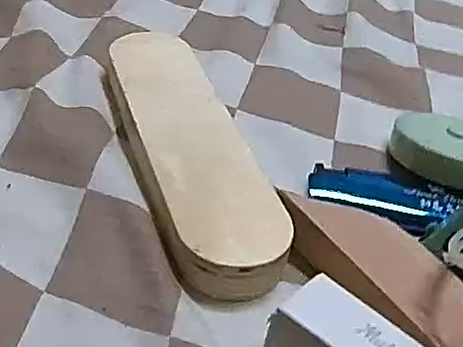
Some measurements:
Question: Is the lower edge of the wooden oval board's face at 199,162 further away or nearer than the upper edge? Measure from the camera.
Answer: nearer

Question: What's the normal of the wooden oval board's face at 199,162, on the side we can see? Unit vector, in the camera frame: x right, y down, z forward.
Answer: (0.08, -0.76, -0.65)

